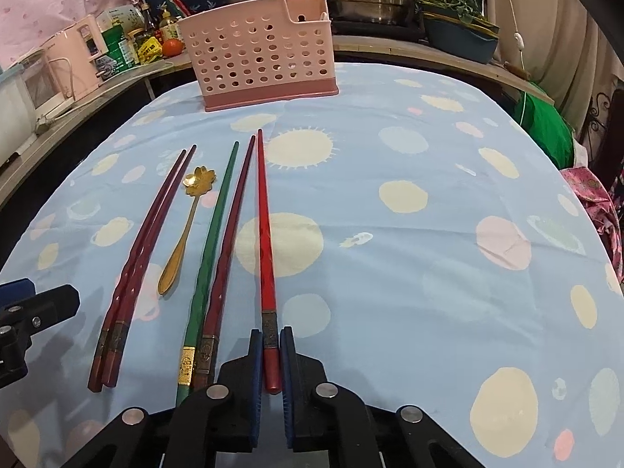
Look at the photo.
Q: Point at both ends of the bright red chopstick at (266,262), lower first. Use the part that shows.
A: (273,394) and (259,129)
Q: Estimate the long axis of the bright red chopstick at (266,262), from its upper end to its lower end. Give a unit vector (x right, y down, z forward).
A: [0.15, 0.71, -0.69]
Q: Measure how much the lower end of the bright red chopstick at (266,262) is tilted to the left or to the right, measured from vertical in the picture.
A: 3° right.
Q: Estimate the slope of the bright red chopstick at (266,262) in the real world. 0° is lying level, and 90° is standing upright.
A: 1°.
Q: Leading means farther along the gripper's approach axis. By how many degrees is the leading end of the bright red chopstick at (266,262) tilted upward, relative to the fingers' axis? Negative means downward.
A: 38
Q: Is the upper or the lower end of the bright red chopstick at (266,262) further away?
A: Upper.
